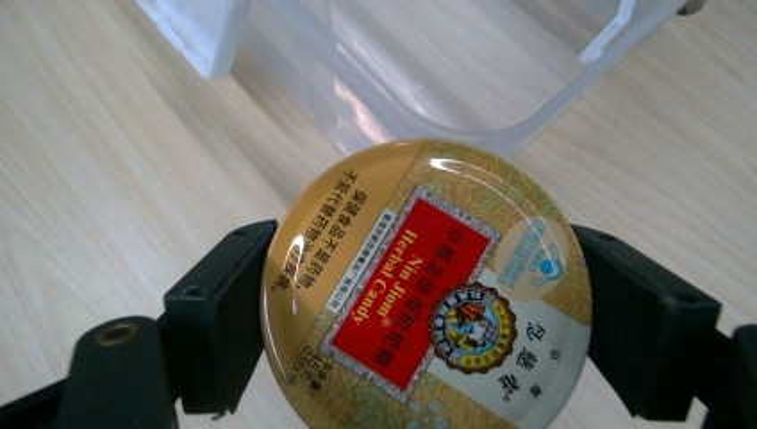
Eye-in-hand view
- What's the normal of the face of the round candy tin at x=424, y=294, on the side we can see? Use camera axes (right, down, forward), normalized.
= (-0.01, -0.18, -0.98)
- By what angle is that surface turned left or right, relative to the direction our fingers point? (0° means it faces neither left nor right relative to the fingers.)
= left by 1 deg
